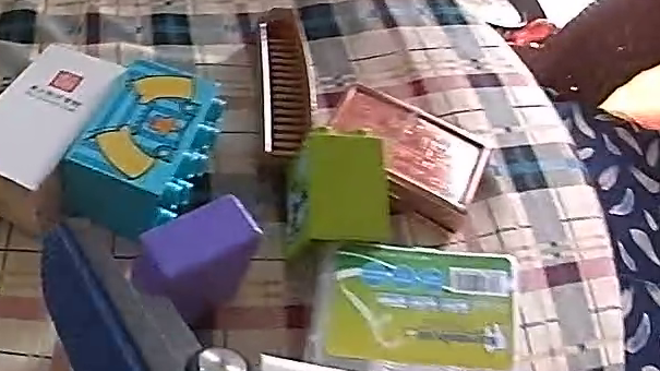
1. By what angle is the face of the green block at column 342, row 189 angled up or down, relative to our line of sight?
up by 22 degrees
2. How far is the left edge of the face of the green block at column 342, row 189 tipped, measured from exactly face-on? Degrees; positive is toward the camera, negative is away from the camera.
18
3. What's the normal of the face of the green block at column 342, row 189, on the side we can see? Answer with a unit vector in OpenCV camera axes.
x=0.27, y=-0.37, z=-0.89
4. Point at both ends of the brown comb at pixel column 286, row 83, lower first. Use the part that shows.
column 288, row 158 and column 280, row 8
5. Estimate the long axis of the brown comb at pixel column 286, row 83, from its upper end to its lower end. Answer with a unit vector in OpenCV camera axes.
x=0.06, y=0.77, z=-0.63
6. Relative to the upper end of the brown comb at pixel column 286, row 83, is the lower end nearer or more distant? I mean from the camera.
nearer
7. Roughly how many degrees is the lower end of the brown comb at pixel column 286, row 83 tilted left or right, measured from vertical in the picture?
right by 3 degrees
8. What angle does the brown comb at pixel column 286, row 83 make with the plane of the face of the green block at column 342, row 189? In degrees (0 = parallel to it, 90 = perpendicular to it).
17 degrees
